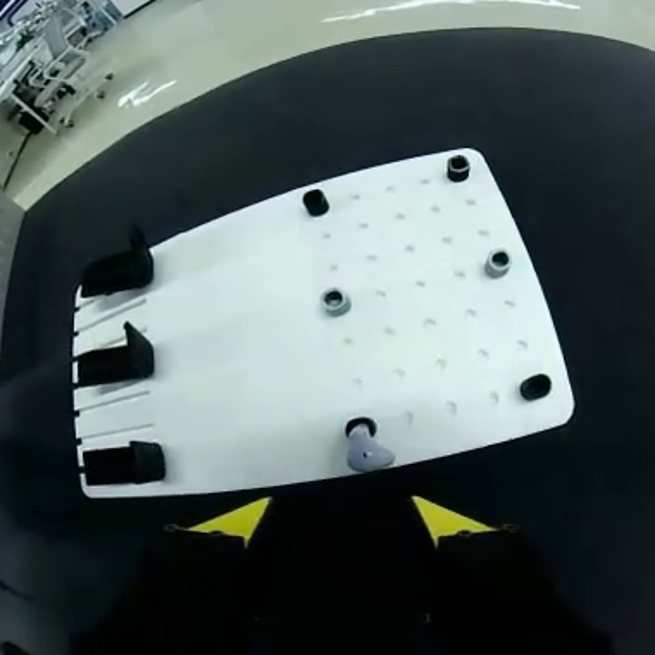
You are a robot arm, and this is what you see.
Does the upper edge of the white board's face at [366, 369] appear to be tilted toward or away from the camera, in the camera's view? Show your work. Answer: Normal (right, down, forward): [-0.25, -0.28, -0.93]
Result: away
